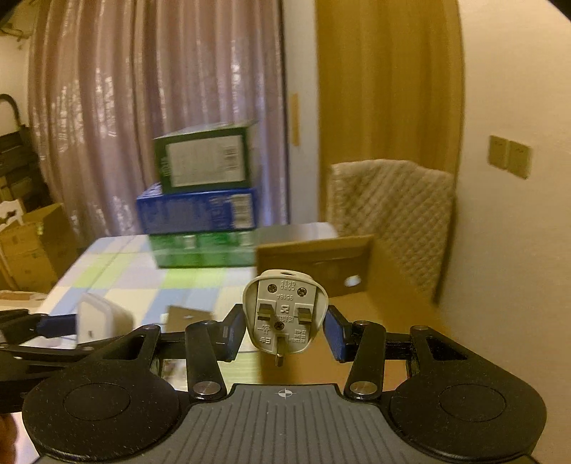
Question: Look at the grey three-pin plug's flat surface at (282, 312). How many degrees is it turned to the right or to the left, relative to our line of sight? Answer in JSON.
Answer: {"direction": "left", "degrees": 1}

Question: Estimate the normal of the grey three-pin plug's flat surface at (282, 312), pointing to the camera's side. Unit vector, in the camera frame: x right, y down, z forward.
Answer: (-0.01, -0.08, -1.00)

